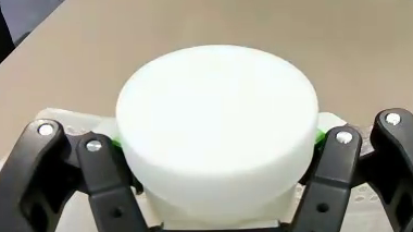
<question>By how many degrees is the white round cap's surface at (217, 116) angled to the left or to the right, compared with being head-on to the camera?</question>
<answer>To the left by 4 deg</answer>
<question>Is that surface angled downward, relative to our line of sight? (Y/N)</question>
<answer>N</answer>
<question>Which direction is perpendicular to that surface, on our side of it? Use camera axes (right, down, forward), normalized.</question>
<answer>x=-0.07, y=-0.69, z=-0.72</answer>
